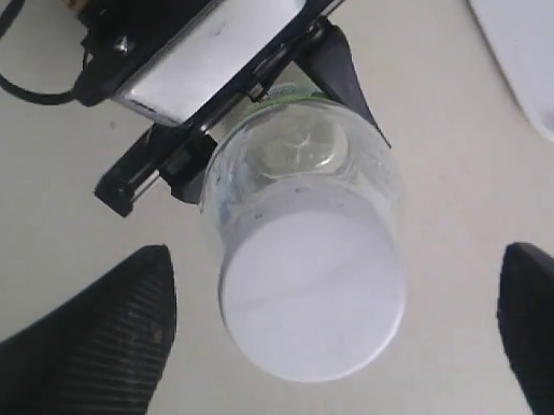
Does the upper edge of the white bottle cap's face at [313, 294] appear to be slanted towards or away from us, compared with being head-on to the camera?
towards
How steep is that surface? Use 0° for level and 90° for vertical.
6°
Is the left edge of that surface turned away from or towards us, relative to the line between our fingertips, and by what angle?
towards by 2°
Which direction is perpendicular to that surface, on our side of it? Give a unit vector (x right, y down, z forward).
(-0.04, 0.11, -0.99)
